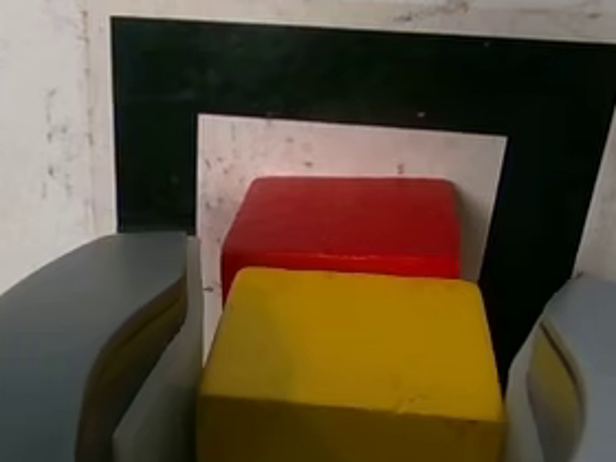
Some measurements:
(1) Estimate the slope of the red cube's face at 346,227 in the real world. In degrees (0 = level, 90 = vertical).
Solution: 89°.
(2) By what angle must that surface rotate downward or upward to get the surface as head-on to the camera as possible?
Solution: Turn it down by 67°.
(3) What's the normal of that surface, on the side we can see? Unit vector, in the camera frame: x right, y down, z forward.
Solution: (0.02, -0.92, -0.39)
